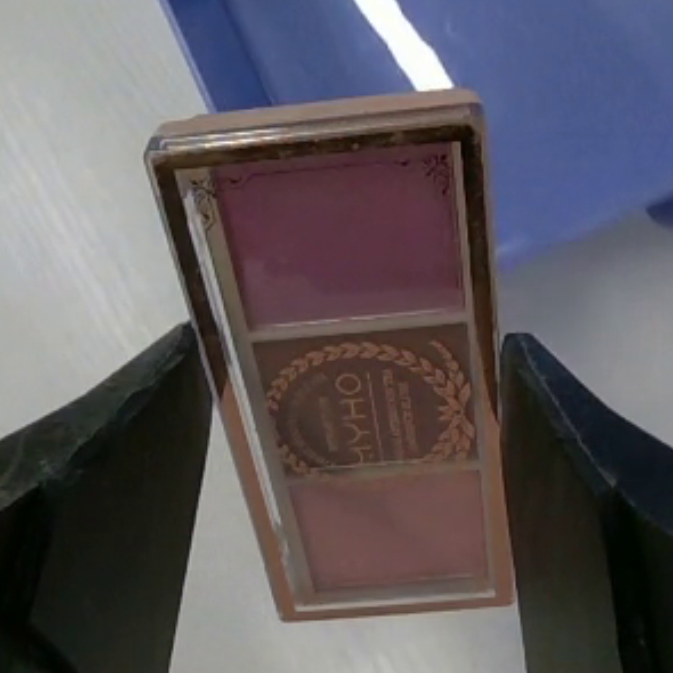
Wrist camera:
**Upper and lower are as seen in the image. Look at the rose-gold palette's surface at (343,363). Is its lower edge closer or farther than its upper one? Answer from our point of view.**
farther

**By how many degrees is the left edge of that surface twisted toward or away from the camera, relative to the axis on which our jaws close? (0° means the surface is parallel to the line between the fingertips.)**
2 degrees toward the camera

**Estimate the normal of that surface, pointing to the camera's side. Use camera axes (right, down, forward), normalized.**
(-0.03, 0.60, -0.80)

